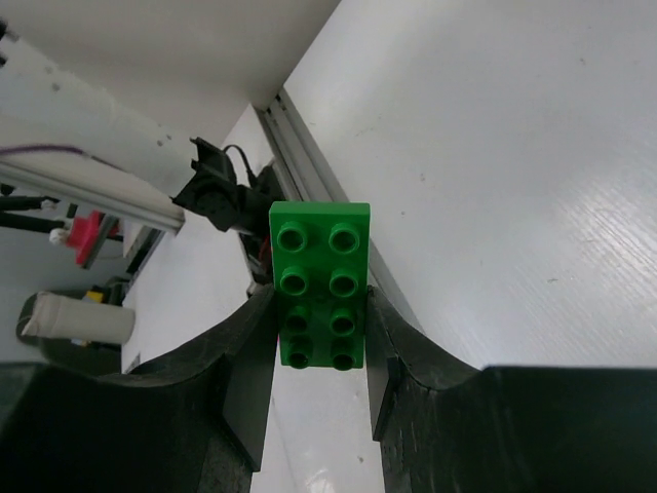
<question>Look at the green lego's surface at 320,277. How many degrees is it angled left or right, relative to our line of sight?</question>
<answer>Left by 3°.</answer>
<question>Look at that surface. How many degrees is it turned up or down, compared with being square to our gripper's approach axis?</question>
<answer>Up by 26°.</answer>
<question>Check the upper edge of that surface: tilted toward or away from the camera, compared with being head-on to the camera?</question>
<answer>Toward.</answer>
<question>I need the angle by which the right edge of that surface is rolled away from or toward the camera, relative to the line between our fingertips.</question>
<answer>0°.</answer>
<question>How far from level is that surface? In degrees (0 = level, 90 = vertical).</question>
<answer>61°.</answer>
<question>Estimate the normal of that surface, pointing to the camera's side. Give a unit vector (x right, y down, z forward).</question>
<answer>x=-0.03, y=0.41, z=-0.91</answer>
